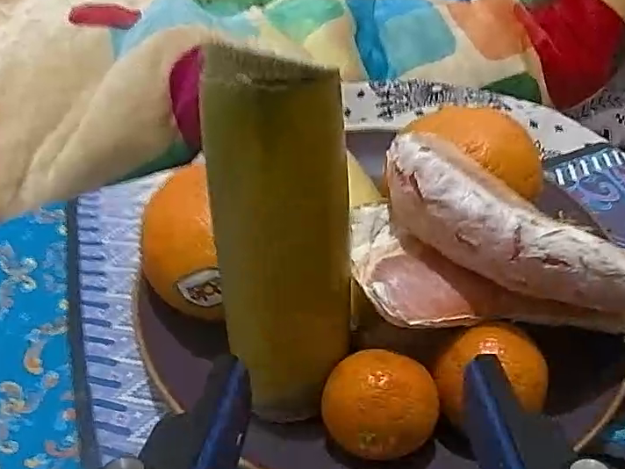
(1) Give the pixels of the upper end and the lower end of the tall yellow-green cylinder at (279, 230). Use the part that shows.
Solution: (269, 39) and (296, 420)
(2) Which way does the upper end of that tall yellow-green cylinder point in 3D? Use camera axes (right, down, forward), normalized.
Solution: x=-0.04, y=-0.89, z=-0.46
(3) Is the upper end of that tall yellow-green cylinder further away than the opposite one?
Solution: No.
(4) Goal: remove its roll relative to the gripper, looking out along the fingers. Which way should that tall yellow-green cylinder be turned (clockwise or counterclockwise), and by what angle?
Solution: Turn it 1° clockwise.
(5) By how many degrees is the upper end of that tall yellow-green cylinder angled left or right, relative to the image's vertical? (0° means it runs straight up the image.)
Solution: 4° left.
